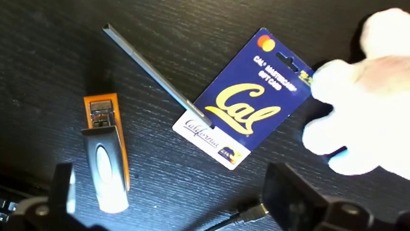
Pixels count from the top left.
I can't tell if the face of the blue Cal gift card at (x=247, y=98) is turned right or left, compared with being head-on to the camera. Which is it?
Right.
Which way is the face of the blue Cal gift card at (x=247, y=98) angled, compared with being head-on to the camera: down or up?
Down.
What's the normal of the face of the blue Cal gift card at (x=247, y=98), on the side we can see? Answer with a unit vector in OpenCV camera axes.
x=0.23, y=0.39, z=-0.89
